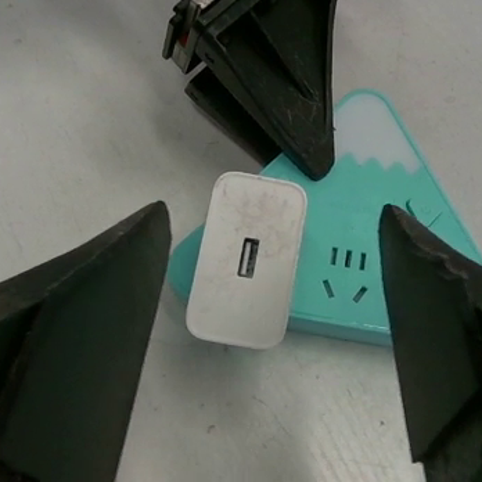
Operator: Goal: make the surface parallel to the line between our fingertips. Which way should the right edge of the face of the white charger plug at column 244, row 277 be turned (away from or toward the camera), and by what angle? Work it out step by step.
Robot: Normal (right, down, forward): x=-0.04, y=-0.07, z=-1.00
Line between the fingertips: x=1.00, y=0.02, z=-0.10
Result: Turn it 3° toward the camera
